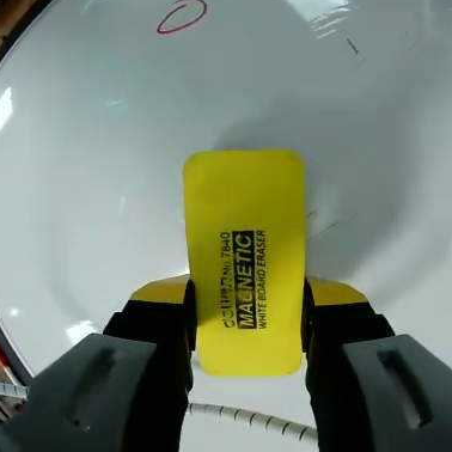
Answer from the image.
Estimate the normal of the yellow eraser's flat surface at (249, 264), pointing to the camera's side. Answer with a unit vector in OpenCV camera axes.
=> x=-0.11, y=0.15, z=-0.98
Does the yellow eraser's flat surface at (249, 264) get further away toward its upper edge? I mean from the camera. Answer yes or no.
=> No
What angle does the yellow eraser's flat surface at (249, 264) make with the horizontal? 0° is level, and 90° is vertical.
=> 4°
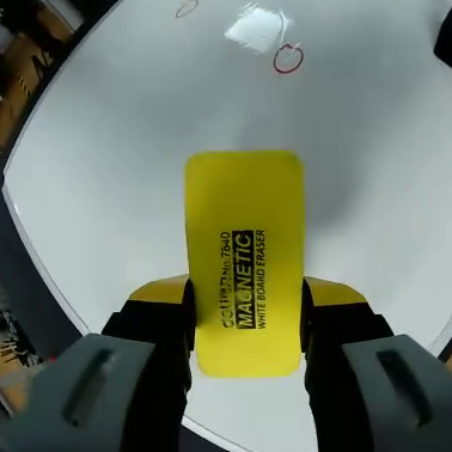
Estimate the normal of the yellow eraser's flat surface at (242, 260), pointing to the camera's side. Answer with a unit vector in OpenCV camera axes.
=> x=-0.06, y=0.05, z=-1.00
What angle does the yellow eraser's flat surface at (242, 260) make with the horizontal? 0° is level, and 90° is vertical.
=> 12°
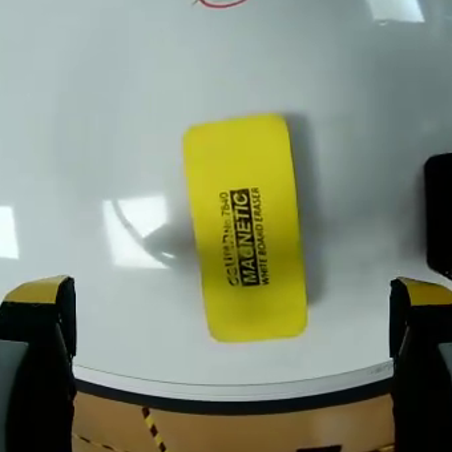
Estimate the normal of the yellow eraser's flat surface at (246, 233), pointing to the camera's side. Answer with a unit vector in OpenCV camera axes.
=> x=-0.17, y=0.16, z=-0.97
